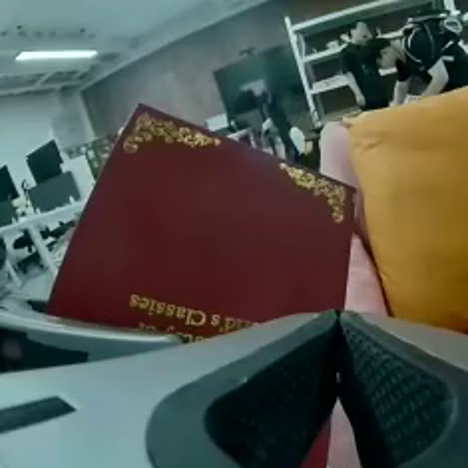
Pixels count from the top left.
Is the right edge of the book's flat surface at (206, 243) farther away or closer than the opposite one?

farther away

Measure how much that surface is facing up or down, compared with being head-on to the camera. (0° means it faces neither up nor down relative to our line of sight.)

6° up

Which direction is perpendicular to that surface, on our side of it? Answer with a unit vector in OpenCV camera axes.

[0.26, -0.13, -0.96]

